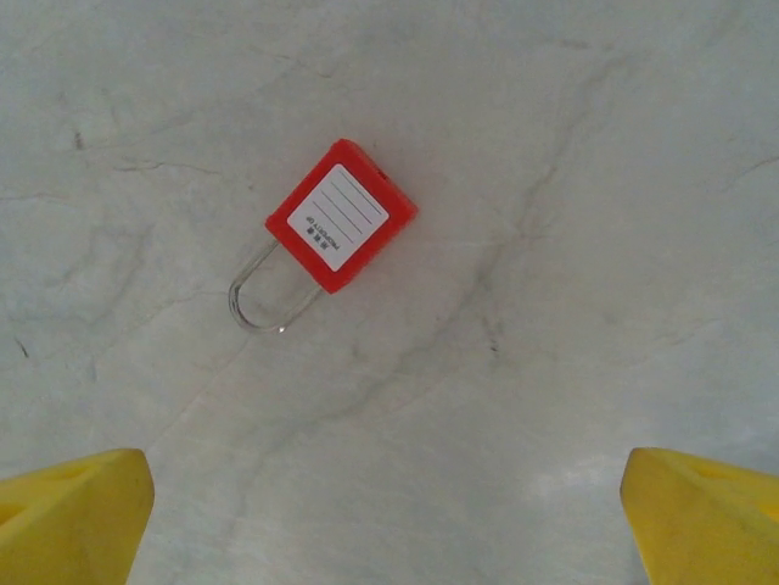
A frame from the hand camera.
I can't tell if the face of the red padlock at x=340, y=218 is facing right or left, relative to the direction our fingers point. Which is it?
Left.

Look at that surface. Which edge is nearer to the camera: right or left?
The right edge.

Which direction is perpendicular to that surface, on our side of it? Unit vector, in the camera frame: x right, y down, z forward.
(-0.17, 0.21, -0.96)

